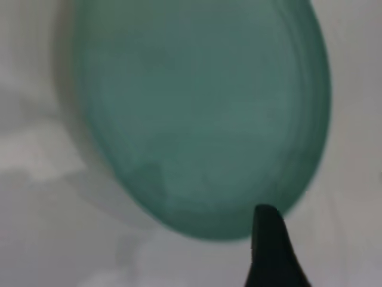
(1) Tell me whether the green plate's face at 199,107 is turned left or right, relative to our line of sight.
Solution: right
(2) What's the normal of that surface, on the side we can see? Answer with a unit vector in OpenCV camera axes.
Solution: [0.52, -0.02, -0.85]
